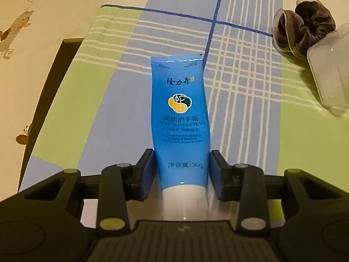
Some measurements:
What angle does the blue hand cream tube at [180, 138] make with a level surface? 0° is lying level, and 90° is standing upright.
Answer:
4 degrees.
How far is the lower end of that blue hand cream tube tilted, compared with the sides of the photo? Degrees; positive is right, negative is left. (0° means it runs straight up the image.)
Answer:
3
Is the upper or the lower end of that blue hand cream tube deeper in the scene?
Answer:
Upper.
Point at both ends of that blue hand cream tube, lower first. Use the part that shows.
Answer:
[184, 221] and [176, 55]
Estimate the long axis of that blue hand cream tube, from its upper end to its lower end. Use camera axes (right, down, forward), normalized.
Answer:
[0.04, 0.97, -0.24]
